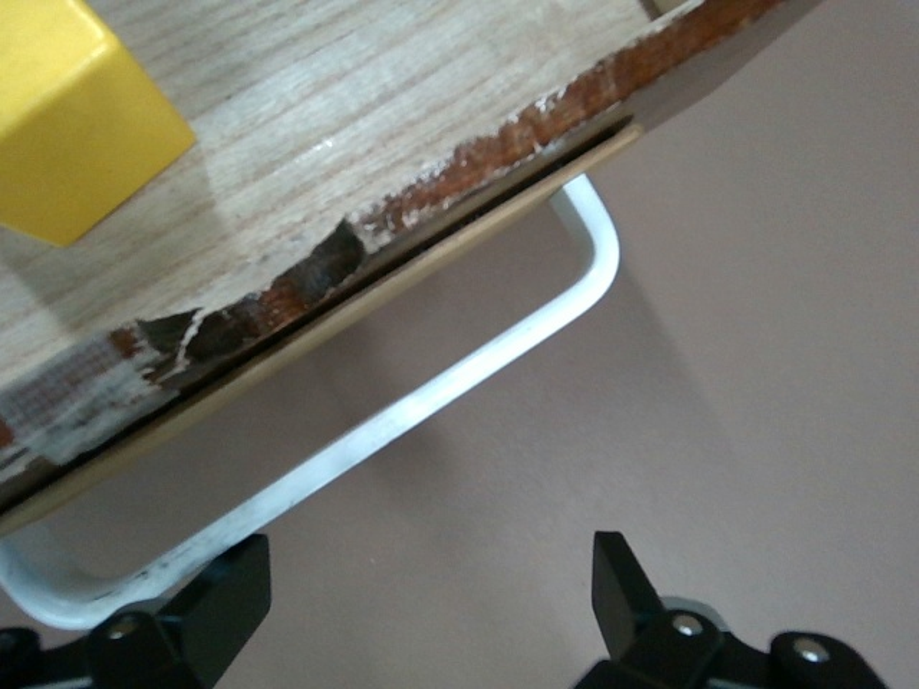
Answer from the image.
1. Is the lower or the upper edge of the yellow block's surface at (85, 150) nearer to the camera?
the upper edge
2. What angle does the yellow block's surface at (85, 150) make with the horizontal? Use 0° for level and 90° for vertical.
90°
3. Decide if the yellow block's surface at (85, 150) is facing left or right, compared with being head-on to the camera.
right
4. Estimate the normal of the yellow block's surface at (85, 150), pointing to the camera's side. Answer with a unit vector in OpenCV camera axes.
[0.67, 0.74, 0.00]
